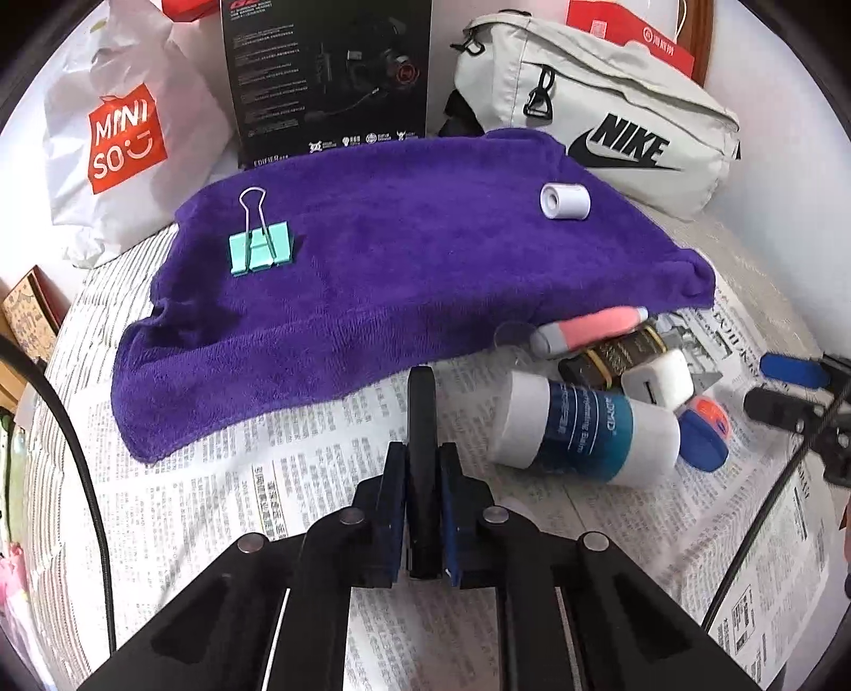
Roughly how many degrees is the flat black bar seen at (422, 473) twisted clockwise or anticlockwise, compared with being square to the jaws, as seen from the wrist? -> anticlockwise by 2 deg
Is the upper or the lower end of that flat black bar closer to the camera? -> the lower end
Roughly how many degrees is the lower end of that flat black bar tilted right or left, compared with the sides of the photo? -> right by 2 deg
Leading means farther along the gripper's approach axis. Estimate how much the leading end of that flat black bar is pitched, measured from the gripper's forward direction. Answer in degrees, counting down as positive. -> -46
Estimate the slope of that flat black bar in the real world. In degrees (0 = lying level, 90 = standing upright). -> 3 deg
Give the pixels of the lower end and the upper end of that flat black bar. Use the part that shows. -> (426, 579) and (419, 366)
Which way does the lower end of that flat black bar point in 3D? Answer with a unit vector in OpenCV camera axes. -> (0.04, 0.84, -0.54)
